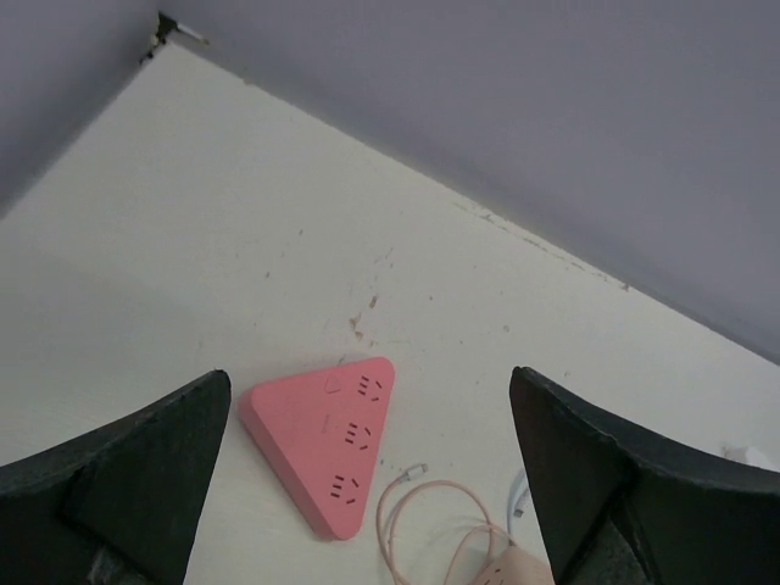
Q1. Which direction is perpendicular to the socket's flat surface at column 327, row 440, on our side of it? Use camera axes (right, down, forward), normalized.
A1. (0.55, -0.36, -0.76)

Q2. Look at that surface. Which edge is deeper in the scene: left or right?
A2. Right.

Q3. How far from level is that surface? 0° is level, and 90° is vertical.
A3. 10°.

